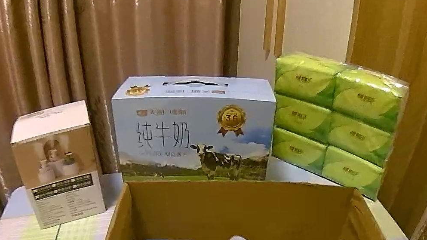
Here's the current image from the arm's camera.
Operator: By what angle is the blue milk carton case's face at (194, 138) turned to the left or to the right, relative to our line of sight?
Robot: 4° left
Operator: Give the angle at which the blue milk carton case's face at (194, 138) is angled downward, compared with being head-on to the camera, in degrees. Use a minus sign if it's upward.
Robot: 26
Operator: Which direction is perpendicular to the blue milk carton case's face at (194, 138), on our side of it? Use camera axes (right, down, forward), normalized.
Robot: x=-0.02, y=0.38, z=-0.93
